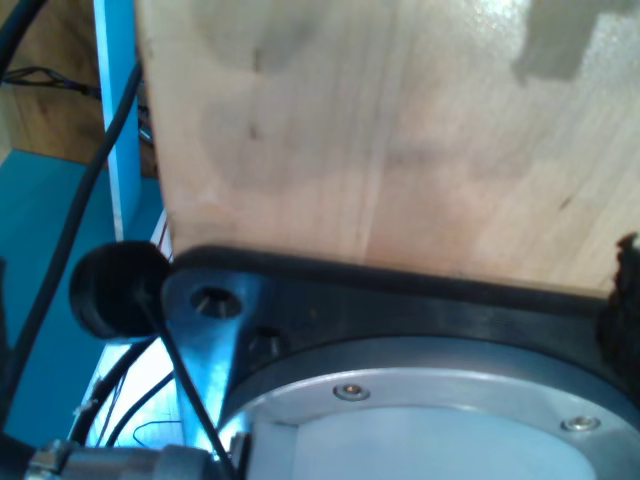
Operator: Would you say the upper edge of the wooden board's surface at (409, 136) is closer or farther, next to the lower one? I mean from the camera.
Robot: closer
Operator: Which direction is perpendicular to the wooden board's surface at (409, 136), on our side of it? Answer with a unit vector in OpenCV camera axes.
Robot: [-0.09, 0.72, -0.68]
